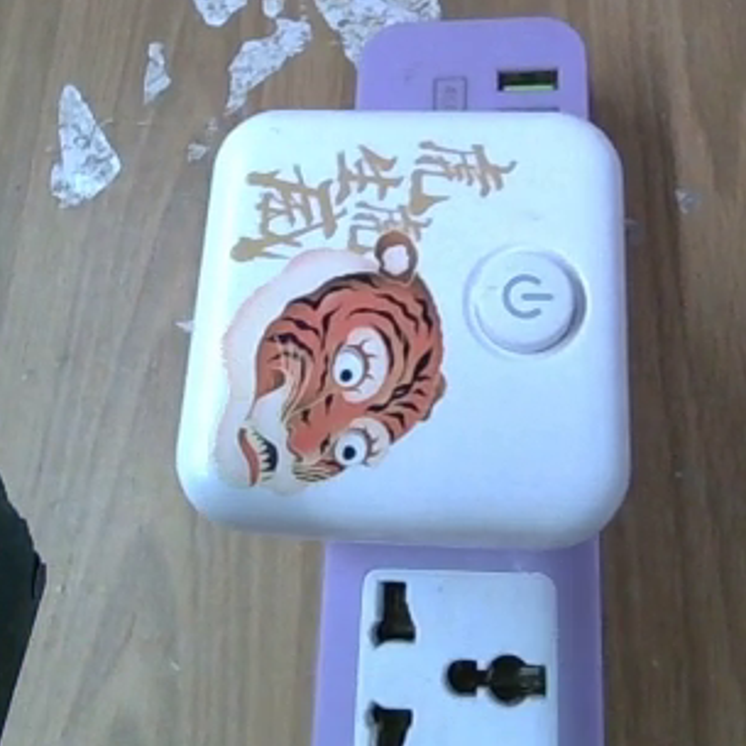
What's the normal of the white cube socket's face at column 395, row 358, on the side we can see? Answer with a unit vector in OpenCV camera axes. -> [-0.13, -0.17, -0.98]
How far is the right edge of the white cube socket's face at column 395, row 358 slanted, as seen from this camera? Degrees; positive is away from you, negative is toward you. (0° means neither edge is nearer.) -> -6
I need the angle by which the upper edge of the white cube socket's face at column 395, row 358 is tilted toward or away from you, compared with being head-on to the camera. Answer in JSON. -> {"direction": "away", "degrees": 11}
